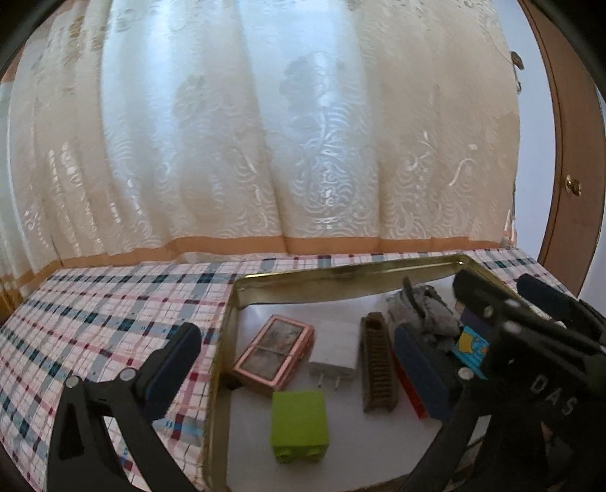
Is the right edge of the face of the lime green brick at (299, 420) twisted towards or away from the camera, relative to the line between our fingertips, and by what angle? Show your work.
Normal (right, down, forward): [-0.01, -0.92, -0.38]
Line between the fingertips: [1.00, 0.01, 0.04]
Result: 2 deg towards the camera
